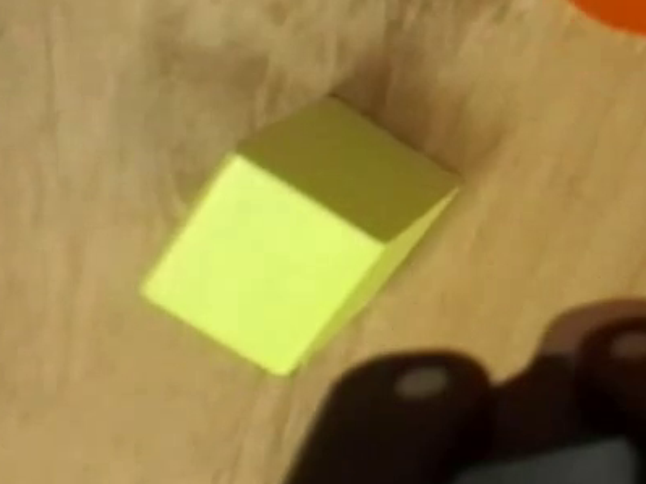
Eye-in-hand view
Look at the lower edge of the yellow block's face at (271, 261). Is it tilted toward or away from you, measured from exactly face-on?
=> Away
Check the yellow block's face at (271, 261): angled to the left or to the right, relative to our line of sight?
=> Left
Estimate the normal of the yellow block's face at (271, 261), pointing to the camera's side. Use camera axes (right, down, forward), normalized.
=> (-0.36, 0.50, -0.79)
